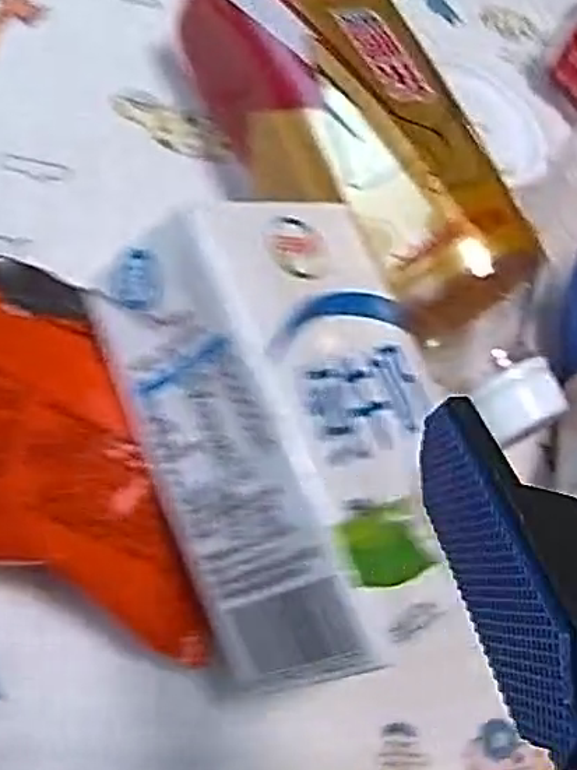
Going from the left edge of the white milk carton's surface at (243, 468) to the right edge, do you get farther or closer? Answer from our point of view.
Closer

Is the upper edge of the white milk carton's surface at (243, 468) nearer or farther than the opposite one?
Nearer

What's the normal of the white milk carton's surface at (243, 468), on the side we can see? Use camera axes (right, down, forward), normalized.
x=-0.61, y=0.12, z=-0.78

